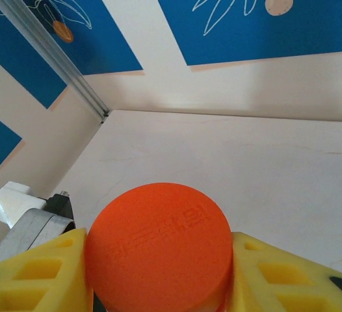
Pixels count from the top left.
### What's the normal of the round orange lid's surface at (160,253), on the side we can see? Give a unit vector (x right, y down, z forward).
[-0.04, -0.69, -0.72]

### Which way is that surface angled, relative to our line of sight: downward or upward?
Up.

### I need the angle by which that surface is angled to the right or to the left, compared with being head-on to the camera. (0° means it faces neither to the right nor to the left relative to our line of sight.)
4° left.

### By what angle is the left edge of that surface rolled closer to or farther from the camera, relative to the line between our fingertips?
5° farther.

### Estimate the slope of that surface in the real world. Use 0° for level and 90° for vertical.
22°.

